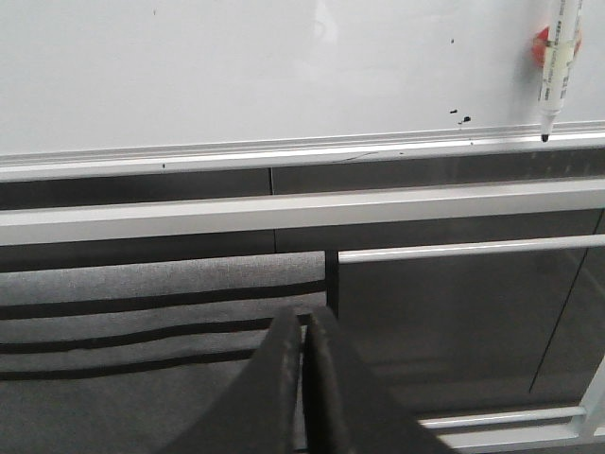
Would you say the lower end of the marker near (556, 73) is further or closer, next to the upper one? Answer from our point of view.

further

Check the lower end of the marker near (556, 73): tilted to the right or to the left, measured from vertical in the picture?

to the left

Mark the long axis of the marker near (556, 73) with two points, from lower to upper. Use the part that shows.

(544, 141) and (569, 0)

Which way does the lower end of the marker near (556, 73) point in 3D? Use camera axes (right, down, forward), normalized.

x=0.16, y=0.75, z=0.64

